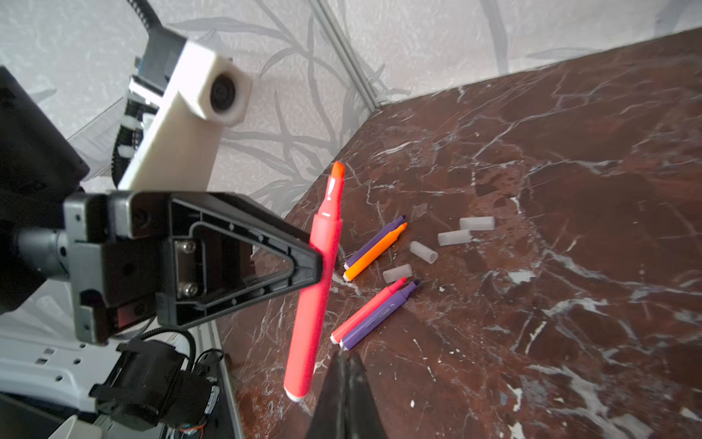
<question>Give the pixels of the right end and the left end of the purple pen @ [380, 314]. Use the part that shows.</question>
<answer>[418, 281] and [341, 348]</answer>
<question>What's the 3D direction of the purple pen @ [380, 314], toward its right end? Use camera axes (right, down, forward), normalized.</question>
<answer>x=0.77, y=-0.64, z=-0.01</answer>
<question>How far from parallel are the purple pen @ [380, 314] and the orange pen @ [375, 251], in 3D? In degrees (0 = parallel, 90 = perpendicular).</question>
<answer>1 deg.</answer>
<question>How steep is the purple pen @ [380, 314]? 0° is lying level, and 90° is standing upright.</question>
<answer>1 deg.</answer>
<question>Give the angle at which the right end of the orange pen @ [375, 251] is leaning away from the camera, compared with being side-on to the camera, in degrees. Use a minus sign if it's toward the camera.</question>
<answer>0</answer>
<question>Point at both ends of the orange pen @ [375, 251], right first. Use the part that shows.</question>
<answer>[407, 223] and [344, 279]</answer>
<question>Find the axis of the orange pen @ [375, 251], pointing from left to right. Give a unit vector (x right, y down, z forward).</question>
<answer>x=0.76, y=-0.65, z=0.01</answer>
